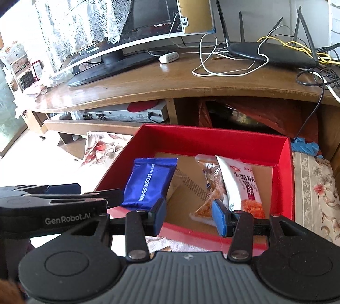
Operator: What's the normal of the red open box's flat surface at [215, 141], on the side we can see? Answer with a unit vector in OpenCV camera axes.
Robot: [-0.39, 0.63, -0.67]
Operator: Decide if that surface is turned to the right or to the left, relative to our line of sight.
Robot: Left
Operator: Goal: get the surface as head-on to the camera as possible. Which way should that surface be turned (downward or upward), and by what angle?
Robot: Turn it up by 37°
